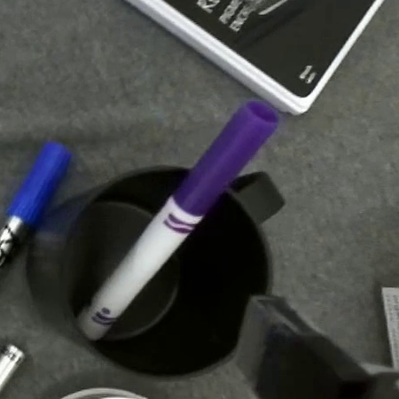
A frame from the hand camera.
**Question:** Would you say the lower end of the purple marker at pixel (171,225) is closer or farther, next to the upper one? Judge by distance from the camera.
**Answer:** Farther.

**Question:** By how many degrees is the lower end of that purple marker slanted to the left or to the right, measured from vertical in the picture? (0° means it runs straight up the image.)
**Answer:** 39° left.

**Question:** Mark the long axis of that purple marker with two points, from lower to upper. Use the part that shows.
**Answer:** (84,335) and (268,105)

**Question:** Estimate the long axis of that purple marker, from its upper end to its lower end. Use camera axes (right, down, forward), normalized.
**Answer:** [-0.52, 0.69, 0.49]

